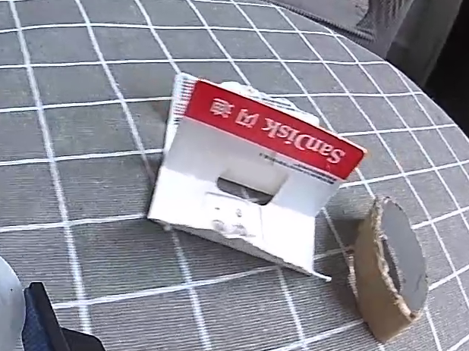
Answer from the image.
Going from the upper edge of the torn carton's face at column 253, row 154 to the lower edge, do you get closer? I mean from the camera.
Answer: No.
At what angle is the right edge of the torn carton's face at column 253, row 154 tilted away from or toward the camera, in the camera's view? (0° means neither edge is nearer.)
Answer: 0°.
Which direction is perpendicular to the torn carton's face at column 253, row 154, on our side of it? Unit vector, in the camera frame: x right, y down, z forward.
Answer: x=-0.05, y=0.71, z=-0.71
